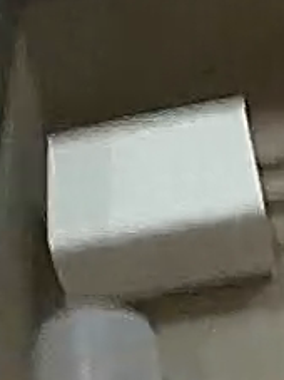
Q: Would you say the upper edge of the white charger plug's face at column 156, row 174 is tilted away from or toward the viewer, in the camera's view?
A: Away from the viewer.
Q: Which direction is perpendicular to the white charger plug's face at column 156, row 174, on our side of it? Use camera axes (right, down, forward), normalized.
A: x=-0.18, y=-0.68, z=-0.71
